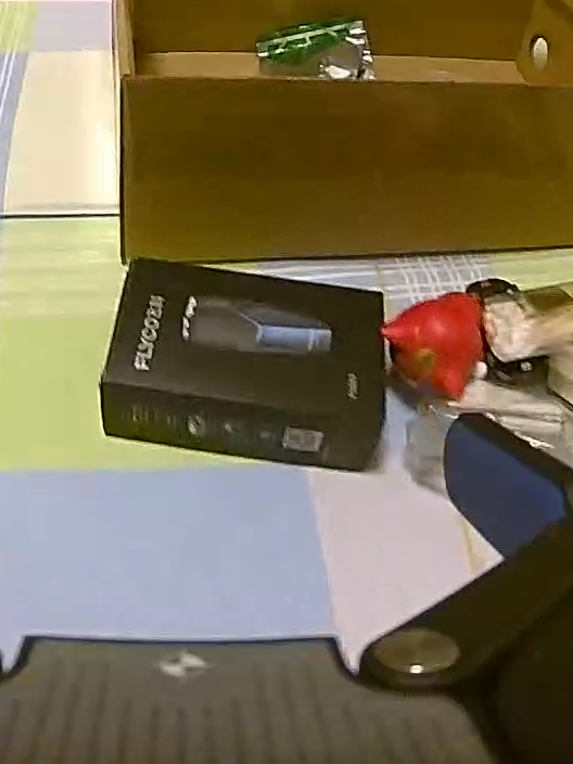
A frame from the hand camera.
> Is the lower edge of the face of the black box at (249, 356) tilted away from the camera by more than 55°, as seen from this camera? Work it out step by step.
Normal (right, down, forward): [0.15, -0.55, -0.82]
Result: No
